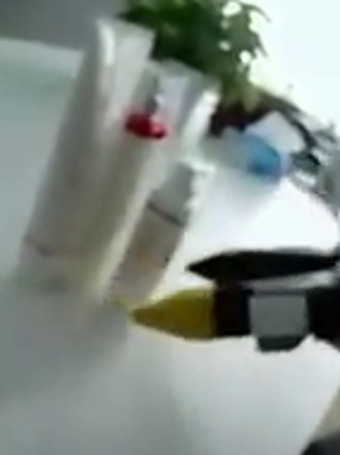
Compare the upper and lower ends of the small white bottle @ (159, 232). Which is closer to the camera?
The upper end

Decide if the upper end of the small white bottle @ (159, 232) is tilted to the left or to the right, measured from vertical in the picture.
To the right

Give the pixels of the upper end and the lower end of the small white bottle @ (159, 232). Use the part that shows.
(195, 159) and (119, 303)

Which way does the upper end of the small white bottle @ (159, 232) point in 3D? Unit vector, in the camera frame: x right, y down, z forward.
[0.47, -0.83, -0.31]

